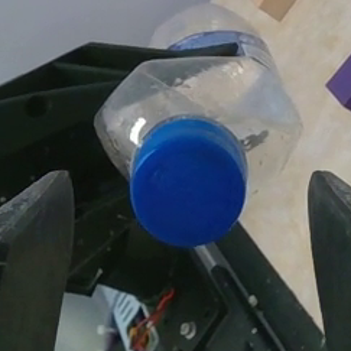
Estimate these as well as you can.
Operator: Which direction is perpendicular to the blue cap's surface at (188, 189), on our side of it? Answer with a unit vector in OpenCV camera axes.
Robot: [-0.17, 0.25, -0.95]
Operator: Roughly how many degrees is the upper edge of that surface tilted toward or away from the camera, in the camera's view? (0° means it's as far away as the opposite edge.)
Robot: Toward by 16 deg.
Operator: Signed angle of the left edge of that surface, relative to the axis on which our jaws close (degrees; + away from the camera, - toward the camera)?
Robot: 7
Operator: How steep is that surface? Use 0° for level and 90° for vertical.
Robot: 59 deg.
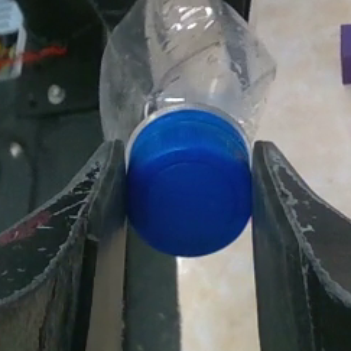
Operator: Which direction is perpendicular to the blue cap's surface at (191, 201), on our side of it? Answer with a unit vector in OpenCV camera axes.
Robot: [0.01, 0.44, -0.90]
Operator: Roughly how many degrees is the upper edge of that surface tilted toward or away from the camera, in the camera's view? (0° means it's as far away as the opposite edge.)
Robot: Toward by 28 deg.
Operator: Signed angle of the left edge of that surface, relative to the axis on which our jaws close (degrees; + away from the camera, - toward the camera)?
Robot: -3
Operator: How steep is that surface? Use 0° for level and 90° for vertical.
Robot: 58 deg.
